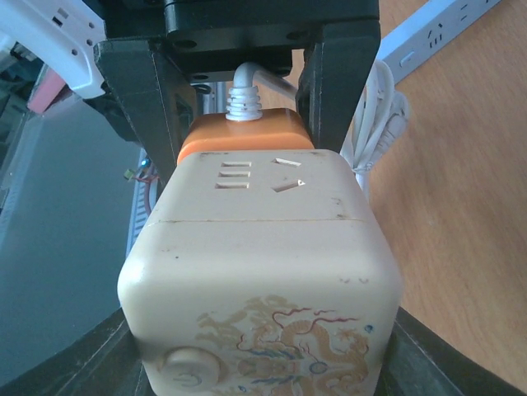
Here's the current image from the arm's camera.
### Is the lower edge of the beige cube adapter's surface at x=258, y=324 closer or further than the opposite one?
further

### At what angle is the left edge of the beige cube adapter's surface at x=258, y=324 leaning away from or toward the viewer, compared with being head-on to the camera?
away by 1 degree

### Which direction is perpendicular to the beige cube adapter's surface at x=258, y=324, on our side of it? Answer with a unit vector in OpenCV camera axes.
(0.00, 0.36, -0.93)

